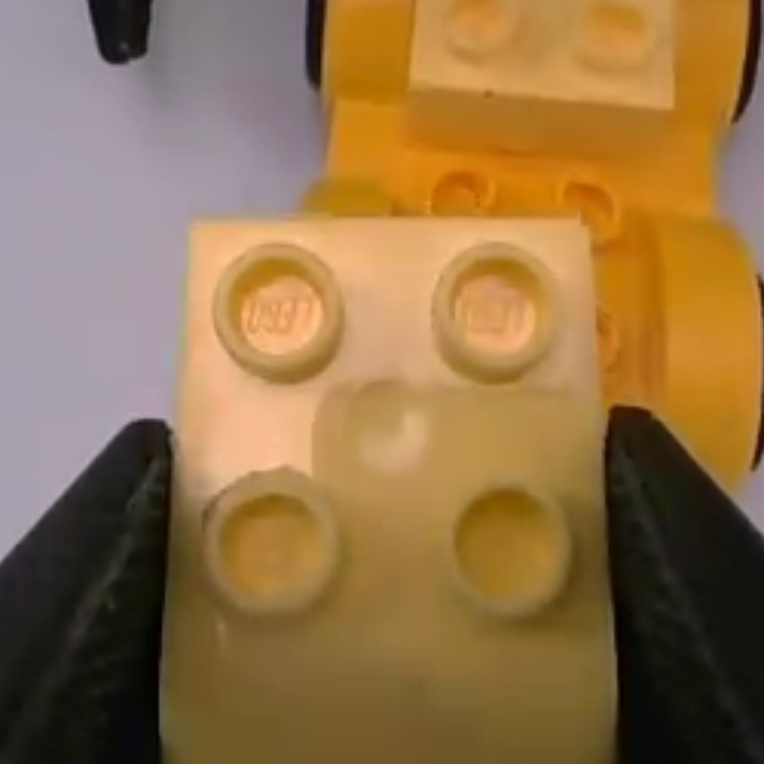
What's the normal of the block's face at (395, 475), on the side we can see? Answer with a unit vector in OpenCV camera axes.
x=-0.01, y=-0.12, z=-0.99
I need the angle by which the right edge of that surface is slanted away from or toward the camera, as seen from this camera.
0 deg.
